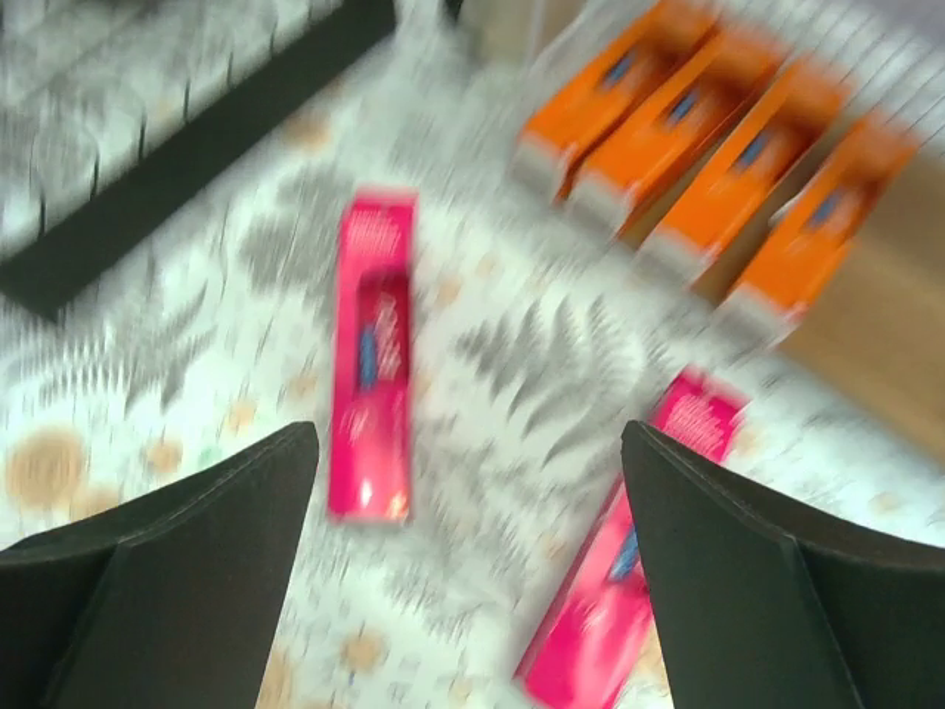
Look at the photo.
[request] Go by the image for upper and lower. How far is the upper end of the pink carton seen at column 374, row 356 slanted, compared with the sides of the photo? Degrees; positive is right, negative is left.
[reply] 1
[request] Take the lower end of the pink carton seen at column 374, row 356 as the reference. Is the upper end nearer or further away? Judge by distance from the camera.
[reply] Further away
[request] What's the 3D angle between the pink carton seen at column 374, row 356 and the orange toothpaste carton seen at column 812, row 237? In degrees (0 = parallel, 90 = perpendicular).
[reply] 41 degrees
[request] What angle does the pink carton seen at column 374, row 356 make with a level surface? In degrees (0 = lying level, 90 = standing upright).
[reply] 1 degree
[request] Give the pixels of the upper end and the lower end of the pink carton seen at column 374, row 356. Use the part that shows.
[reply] column 377, row 191 and column 371, row 521
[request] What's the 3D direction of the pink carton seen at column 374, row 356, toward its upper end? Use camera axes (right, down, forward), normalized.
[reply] x=-0.04, y=-0.93, z=0.37
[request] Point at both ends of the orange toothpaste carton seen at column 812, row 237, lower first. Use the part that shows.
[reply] column 746, row 337 and column 890, row 119
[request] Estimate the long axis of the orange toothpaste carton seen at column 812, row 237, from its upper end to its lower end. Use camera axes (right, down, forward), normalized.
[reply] x=-0.62, y=0.70, z=-0.35
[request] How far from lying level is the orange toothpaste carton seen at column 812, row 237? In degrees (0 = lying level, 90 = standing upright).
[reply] 3 degrees
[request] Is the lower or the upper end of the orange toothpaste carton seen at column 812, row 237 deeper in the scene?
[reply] The upper end
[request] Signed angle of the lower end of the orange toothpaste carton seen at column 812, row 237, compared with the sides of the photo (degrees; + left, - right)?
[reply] 33
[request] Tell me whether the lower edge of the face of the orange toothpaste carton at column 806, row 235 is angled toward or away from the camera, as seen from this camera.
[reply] Toward the camera
